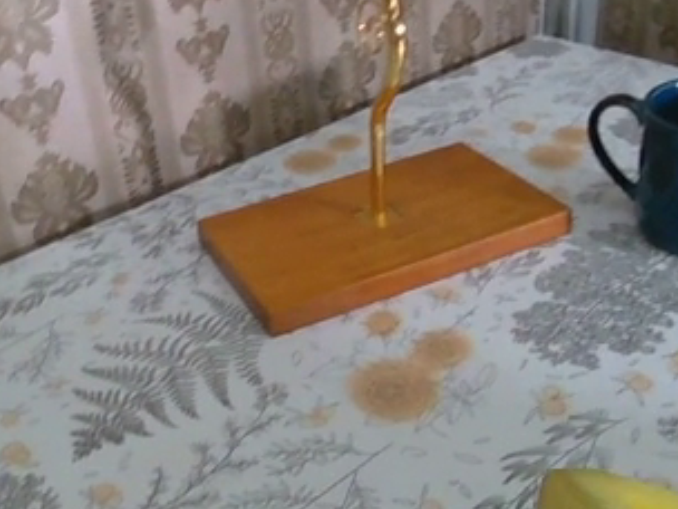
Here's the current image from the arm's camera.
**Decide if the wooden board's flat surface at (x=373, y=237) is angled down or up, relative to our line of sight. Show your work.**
Normal (right, down, forward): [-0.05, -0.83, -0.56]
Result: Up.

